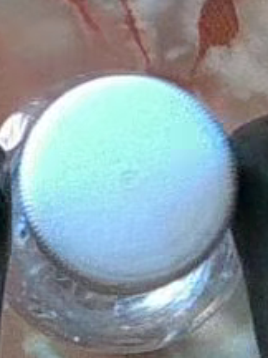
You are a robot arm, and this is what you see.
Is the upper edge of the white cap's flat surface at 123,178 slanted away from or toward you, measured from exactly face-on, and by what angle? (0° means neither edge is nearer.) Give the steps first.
Normal (right, down, forward): [0.17, -0.24, -0.96]
Result: 14 degrees away

